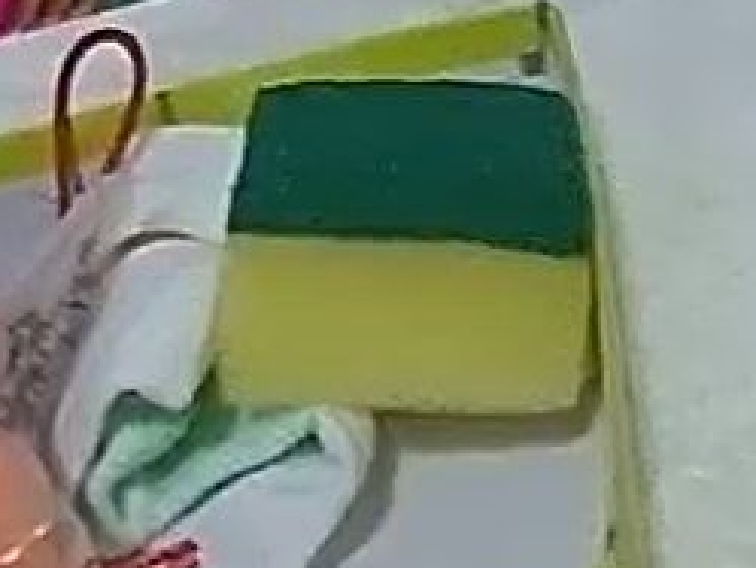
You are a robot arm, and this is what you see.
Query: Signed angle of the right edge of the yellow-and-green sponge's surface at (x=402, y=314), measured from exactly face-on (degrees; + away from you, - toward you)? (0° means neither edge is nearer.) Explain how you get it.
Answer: Normal (right, down, forward): [-0.03, 0.31, -0.95]
Result: -1
